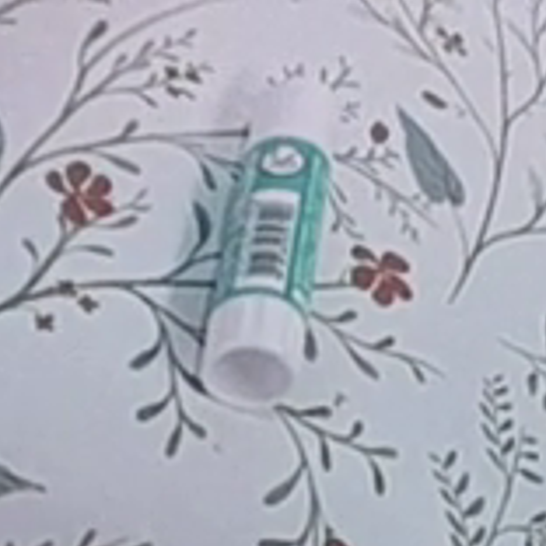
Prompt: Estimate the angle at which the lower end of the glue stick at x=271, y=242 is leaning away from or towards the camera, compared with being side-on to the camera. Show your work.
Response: Ends: lower x=250, y=406; upper x=299, y=77
Axis, upper to lower (right, down, forward): (-0.08, 0.72, -0.69)
Result: 46 deg towards the camera

